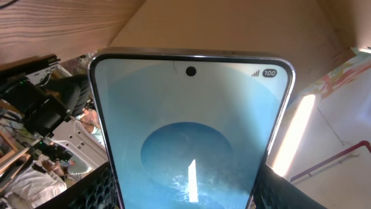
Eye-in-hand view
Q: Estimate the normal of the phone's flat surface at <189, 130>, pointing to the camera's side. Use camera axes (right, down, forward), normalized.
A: x=-0.03, y=0.45, z=-0.89
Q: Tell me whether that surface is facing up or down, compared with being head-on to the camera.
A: down
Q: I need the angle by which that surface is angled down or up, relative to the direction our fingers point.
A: 1 degree down
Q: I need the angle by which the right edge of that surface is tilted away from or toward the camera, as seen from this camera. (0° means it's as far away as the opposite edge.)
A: 1 degree toward
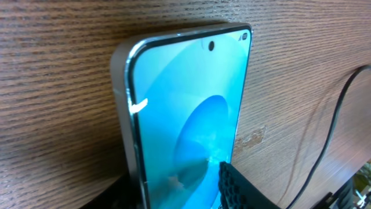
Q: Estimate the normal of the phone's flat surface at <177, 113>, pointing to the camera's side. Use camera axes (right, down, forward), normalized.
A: x=0.69, y=0.34, z=-0.64
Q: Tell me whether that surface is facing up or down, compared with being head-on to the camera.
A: down
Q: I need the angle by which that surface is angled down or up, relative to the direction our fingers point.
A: 1 degree down
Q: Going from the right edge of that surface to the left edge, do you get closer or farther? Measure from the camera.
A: closer
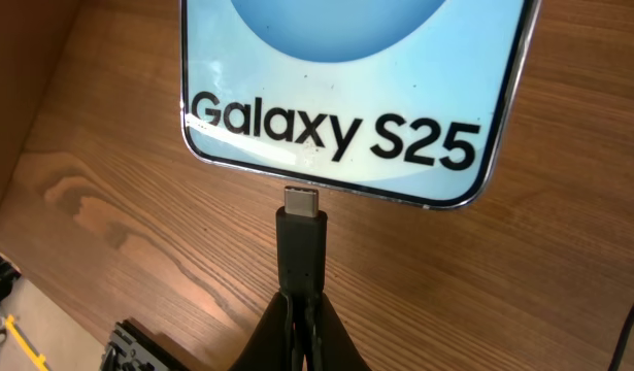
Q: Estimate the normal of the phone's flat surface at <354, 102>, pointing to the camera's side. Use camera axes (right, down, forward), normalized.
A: x=-0.34, y=0.22, z=-0.91
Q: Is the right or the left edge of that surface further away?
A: left
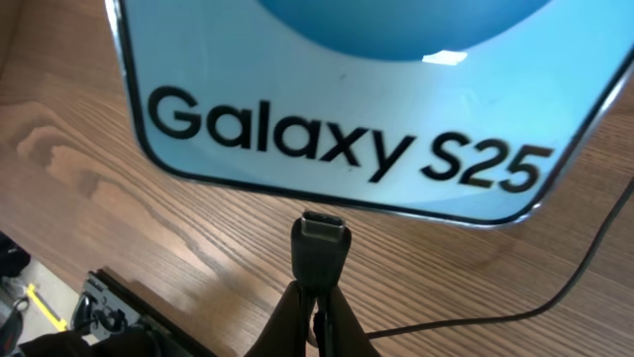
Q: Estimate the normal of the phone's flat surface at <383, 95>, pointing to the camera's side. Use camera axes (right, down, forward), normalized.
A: x=-0.09, y=0.54, z=-0.84
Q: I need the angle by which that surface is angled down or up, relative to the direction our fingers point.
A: 8 degrees down
